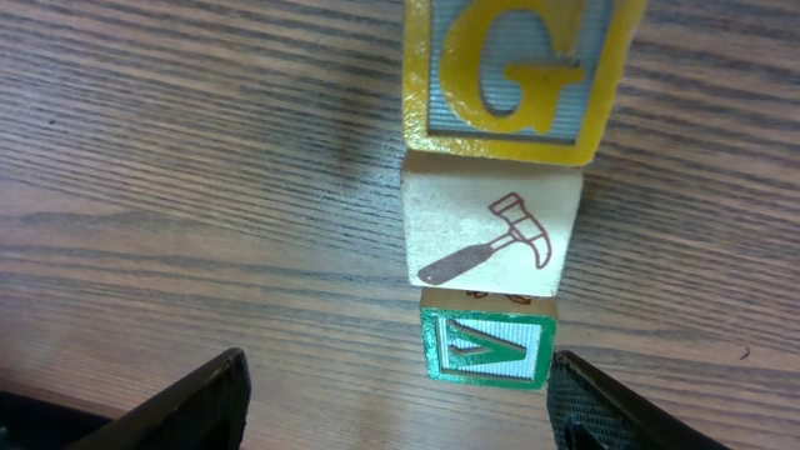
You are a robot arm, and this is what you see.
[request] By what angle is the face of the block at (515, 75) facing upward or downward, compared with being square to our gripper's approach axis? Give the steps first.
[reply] Normal (right, down, forward): [-0.18, 0.62, -0.77]
Fingers: [0.00, -0.42, 0.91]
Result: downward by 14 deg
